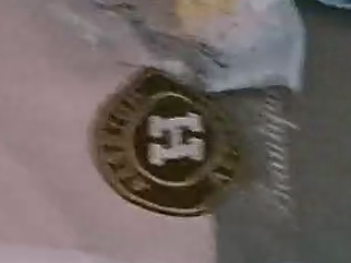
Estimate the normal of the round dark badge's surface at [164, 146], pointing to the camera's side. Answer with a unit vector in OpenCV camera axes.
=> (0.10, -0.55, -0.83)
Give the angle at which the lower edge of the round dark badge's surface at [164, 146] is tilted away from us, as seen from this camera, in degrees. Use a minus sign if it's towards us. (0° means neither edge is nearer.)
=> -32
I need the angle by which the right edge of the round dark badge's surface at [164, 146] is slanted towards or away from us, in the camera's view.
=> away by 6 degrees
